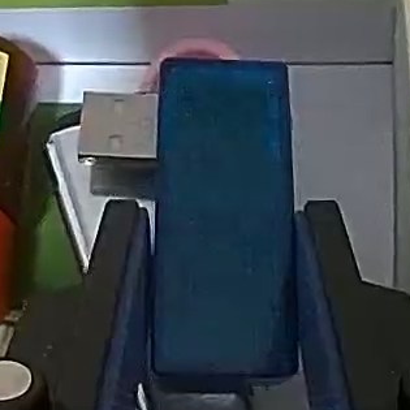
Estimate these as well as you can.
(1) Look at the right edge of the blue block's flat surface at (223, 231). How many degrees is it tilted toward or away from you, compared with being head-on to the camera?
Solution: 0 deg
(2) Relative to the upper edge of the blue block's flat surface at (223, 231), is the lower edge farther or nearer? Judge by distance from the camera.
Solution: nearer
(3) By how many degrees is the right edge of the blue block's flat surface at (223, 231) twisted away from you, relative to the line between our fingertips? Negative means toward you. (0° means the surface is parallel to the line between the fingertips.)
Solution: -1
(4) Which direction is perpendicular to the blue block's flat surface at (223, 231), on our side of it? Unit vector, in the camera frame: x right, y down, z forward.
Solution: [-0.02, -0.39, -0.92]
